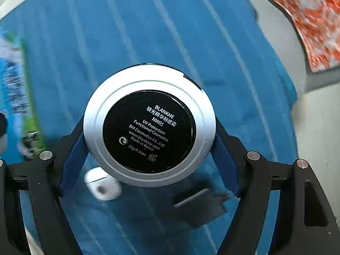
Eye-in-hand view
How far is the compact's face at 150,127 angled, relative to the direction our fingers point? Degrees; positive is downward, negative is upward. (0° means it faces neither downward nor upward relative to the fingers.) -14
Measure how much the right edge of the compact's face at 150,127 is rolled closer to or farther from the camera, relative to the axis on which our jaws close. 1° closer to the camera
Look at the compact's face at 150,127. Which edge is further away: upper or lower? The lower edge
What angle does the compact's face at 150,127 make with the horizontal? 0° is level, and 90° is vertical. 12°
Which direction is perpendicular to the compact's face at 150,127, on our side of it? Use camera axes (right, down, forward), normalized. x=0.08, y=0.32, z=-0.94
